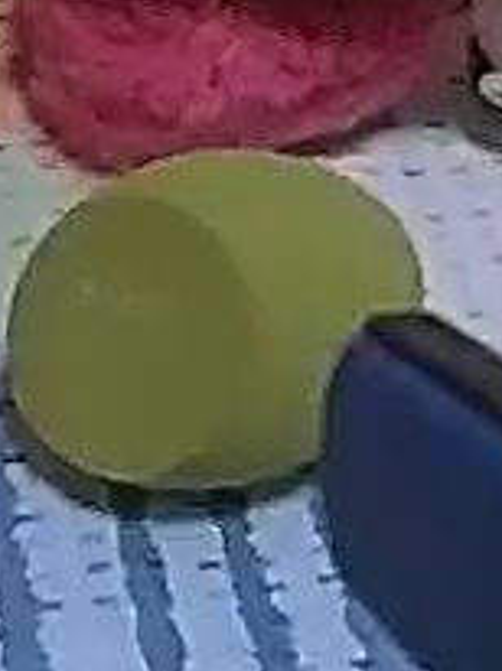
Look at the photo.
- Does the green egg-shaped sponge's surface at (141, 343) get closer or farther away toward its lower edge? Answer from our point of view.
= farther away
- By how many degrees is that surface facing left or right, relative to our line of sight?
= 31 degrees left
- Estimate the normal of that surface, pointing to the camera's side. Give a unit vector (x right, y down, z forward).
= x=-0.48, y=0.12, z=-0.87
